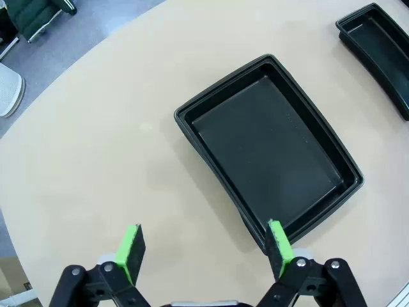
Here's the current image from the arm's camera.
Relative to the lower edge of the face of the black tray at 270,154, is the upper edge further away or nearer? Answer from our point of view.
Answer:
further away
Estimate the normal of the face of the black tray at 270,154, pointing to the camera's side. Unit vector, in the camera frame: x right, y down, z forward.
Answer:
x=-0.13, y=-0.18, z=-0.98
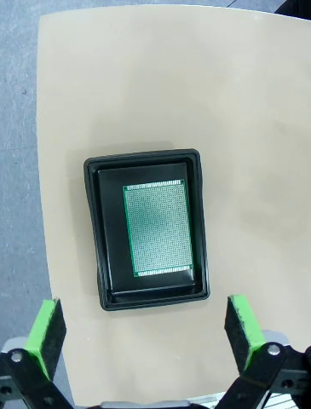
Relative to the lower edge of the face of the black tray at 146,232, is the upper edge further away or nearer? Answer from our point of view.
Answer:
nearer
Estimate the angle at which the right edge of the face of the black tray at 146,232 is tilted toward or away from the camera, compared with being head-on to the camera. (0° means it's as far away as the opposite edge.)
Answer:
away by 4°
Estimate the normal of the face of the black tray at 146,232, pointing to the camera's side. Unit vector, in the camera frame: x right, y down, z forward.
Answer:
x=0.10, y=0.07, z=-0.99
